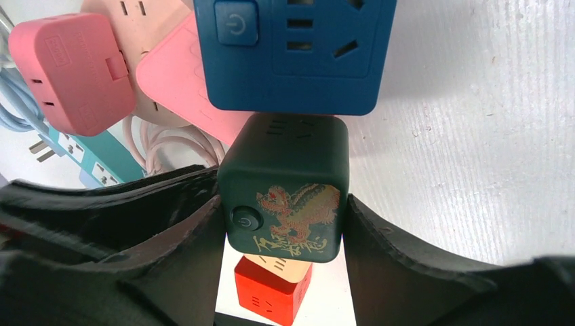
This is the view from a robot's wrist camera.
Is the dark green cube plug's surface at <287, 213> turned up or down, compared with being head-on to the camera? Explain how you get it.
Normal (right, down, forward): x=-0.13, y=0.50, z=-0.86
Result: Down
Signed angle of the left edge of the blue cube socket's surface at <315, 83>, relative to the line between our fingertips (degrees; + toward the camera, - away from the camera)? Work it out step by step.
Normal (right, down, forward): x=-0.19, y=0.42, z=-0.89
Line between the fingertips: x=1.00, y=0.00, z=-0.01
Result: -11
